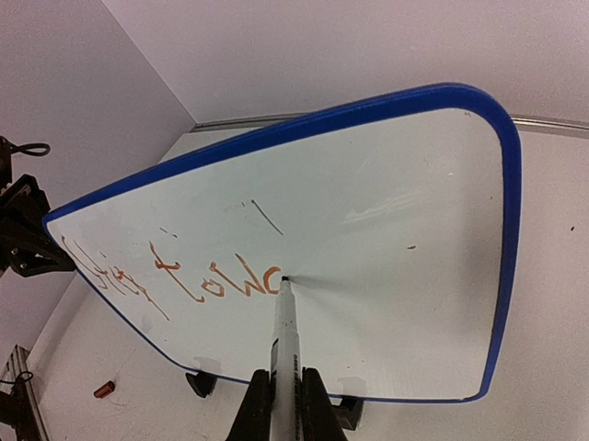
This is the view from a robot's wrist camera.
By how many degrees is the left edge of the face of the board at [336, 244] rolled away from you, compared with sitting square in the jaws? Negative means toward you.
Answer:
19
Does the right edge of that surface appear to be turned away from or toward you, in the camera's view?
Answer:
Toward me
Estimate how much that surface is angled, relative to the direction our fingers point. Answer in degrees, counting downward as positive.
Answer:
16
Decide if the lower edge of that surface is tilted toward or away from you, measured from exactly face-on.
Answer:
Away from me
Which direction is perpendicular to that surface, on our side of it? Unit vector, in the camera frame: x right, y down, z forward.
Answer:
[-0.30, 0.64, -0.71]
